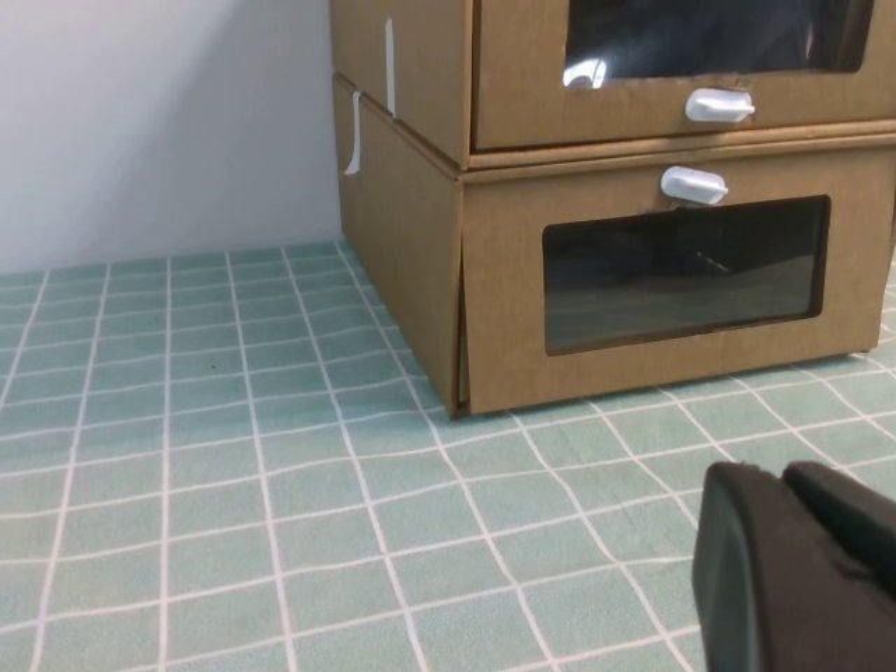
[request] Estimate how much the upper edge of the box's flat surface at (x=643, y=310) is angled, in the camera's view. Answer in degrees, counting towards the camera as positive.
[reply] 21
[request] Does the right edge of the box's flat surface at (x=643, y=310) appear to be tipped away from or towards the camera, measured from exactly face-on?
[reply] away
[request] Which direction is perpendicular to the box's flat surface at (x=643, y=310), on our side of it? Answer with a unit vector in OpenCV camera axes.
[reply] (0.31, 0.33, -0.89)
